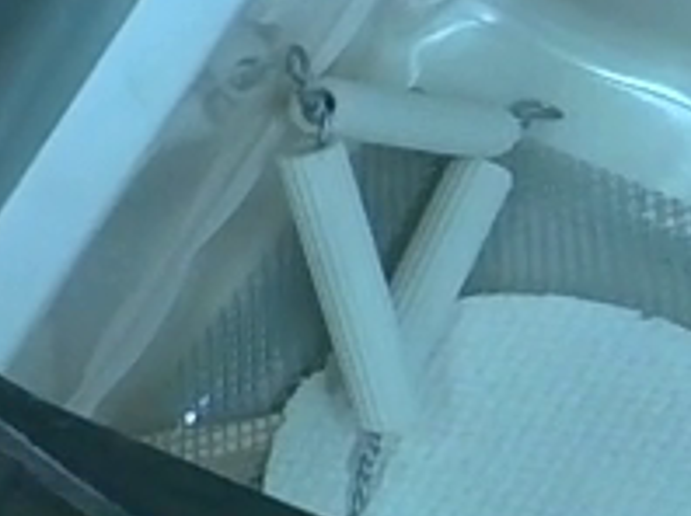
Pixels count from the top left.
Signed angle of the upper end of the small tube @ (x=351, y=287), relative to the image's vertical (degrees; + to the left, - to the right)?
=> 17
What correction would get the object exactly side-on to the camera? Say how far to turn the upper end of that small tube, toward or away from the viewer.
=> turn it away from the viewer by 27°
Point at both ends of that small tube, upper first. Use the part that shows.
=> (x=308, y=149) and (x=395, y=431)
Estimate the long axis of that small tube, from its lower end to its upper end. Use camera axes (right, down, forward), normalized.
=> (-0.21, -0.87, -0.44)
